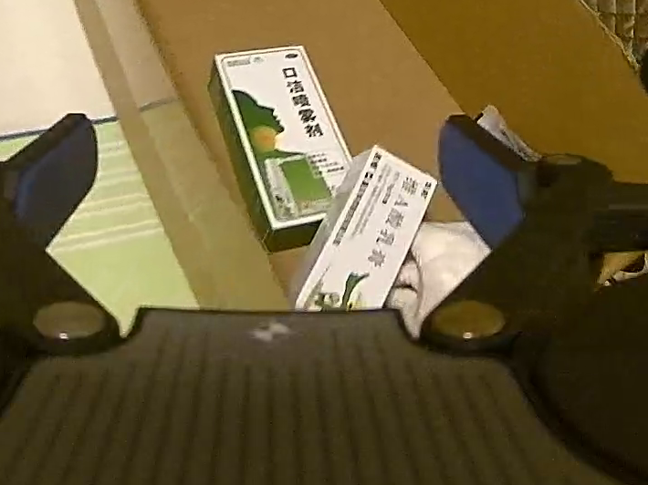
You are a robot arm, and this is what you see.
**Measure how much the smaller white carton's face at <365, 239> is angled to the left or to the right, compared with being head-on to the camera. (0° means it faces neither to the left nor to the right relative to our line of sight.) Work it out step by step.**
Normal (right, down, forward): [0.31, -0.13, -0.94]
Result: 21° to the right

